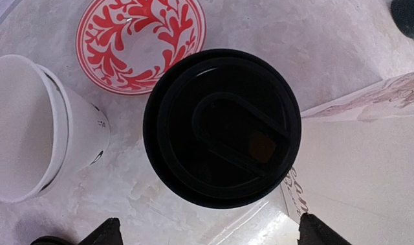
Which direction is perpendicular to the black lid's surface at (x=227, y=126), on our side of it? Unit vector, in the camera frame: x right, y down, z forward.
x=0.04, y=-0.06, z=-1.00

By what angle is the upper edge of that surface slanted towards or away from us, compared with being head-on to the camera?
away from us by 2°

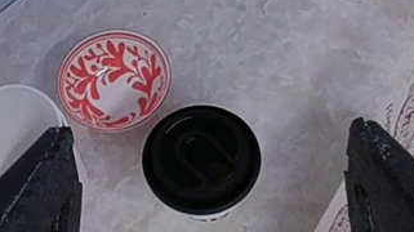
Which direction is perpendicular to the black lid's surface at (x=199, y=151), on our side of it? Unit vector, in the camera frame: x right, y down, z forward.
x=-0.03, y=-0.39, z=-0.92

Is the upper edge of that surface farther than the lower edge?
yes

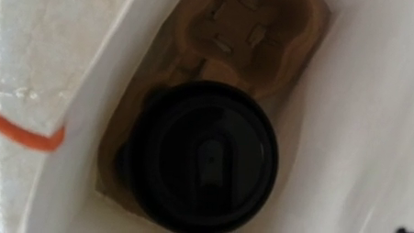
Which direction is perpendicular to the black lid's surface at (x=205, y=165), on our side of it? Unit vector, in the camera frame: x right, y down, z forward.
x=0.13, y=0.05, z=-0.99

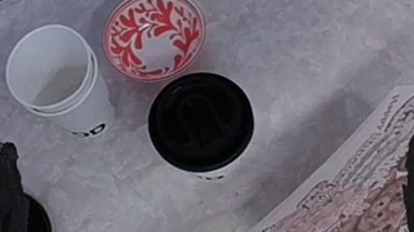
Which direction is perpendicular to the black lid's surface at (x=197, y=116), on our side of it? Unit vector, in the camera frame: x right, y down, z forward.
x=-0.12, y=-0.38, z=-0.92

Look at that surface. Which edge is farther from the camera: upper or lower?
the upper edge

